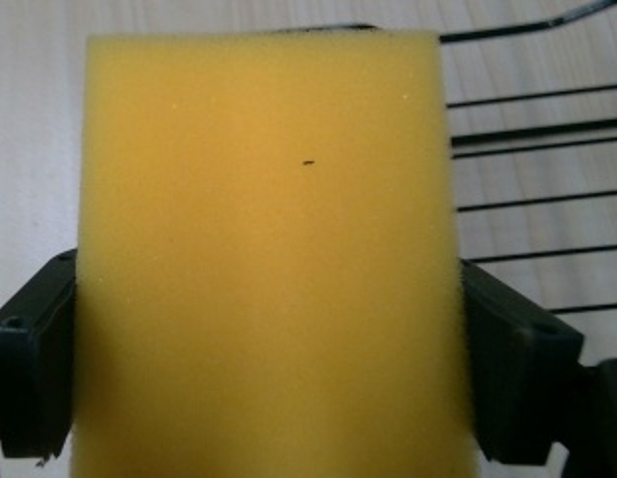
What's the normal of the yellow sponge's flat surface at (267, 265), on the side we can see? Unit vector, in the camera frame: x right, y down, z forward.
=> [0.21, -0.08, -0.98]
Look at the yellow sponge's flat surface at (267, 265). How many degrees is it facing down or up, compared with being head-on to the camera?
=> up by 1°
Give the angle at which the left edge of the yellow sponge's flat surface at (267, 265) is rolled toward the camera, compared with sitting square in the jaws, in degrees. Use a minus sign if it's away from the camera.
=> -1
